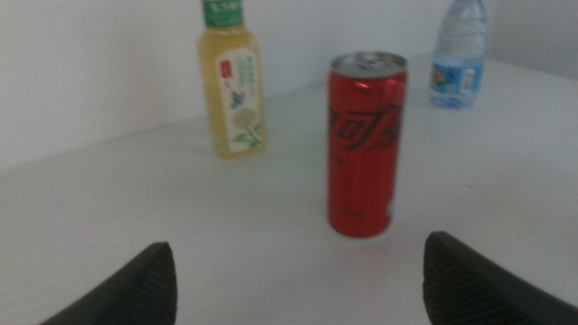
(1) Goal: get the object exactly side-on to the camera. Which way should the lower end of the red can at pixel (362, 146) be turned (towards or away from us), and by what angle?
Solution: Turn it towards us by 34°.
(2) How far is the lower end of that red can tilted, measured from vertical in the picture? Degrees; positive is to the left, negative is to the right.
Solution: 3
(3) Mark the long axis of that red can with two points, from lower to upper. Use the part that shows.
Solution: (357, 237) and (368, 52)
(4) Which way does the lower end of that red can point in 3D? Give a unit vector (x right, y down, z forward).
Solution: [0.05, 0.82, 0.57]
